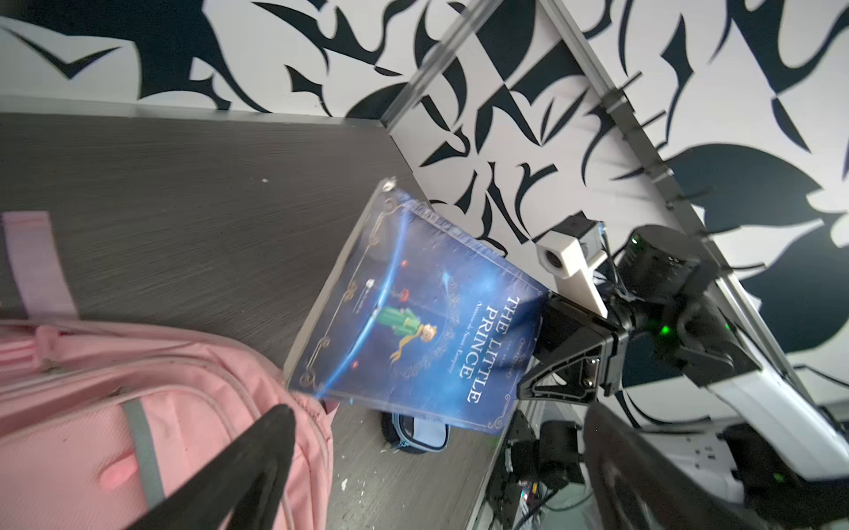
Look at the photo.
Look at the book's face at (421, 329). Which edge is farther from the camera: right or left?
the right edge
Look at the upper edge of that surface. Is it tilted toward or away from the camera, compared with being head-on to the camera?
toward the camera
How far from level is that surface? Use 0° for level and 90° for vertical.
41 degrees
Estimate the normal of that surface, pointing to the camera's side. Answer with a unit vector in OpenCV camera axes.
x=0.46, y=0.17, z=-0.87
